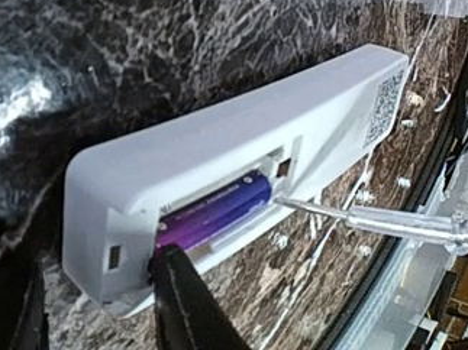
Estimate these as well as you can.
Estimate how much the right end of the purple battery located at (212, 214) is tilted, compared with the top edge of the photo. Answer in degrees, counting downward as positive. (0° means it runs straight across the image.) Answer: -27
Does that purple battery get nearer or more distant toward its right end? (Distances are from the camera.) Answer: more distant
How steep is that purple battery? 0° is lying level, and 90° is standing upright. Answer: 3 degrees
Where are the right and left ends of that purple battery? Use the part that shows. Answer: (269, 183) and (153, 242)
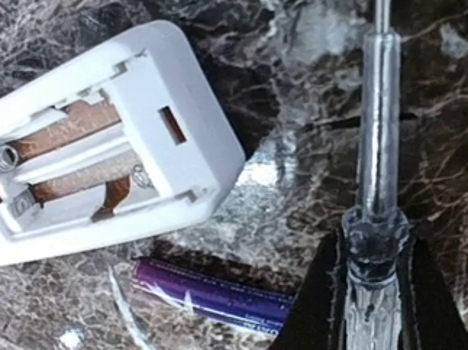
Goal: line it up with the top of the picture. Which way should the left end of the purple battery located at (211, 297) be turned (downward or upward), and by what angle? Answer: turn it downward by 19 degrees
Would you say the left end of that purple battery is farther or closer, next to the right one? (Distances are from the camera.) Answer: farther
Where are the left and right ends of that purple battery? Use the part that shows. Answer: (136, 269) and (288, 320)
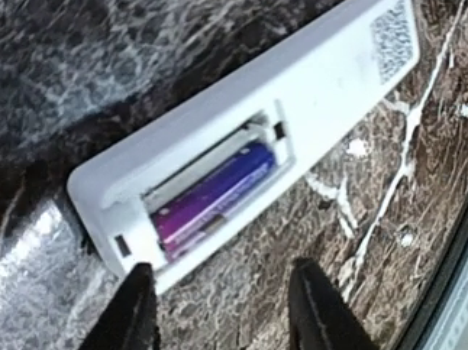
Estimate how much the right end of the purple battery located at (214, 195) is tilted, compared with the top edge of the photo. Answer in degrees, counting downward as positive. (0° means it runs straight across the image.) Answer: -37
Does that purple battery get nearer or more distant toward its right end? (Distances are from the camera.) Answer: more distant
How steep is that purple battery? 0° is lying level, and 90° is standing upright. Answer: 1 degree
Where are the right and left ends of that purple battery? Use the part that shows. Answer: (270, 150) and (156, 238)
